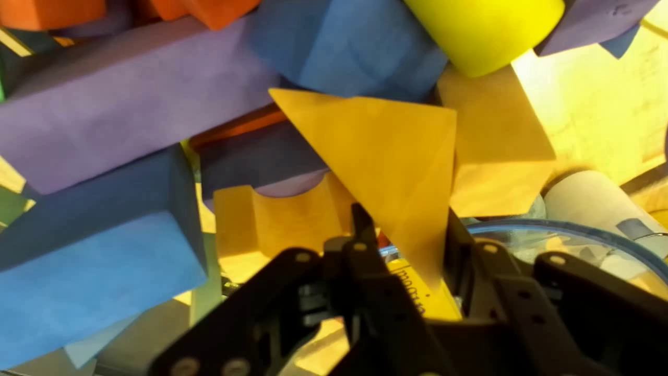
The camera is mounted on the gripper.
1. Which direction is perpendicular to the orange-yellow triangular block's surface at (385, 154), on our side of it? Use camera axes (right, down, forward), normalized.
[-0.16, 0.02, -0.99]
